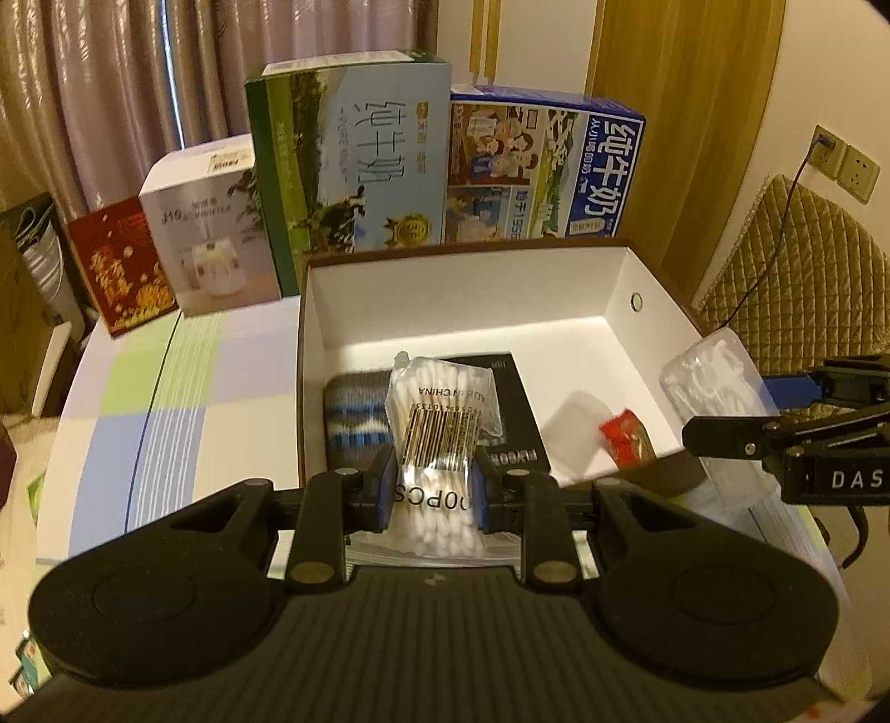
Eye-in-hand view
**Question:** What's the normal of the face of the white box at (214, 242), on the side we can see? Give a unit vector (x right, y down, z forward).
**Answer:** (0.30, 0.73, -0.62)

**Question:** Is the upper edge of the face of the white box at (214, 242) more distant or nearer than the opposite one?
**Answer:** nearer

